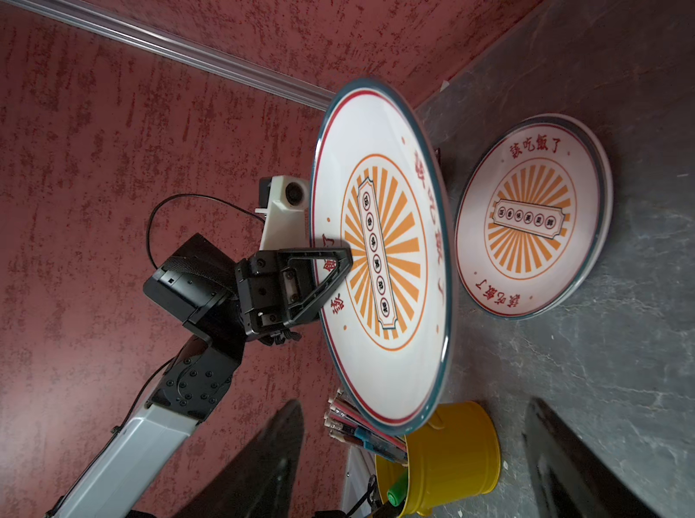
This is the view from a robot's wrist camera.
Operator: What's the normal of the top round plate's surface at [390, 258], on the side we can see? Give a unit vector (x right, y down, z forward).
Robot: [-0.92, 0.11, -0.37]
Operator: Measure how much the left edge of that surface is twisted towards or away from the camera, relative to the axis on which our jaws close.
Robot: away from the camera by 56 deg
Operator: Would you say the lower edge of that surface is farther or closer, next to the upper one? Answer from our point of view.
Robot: farther
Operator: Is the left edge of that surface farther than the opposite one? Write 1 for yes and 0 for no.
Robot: 1
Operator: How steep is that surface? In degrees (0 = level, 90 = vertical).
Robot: 15 deg
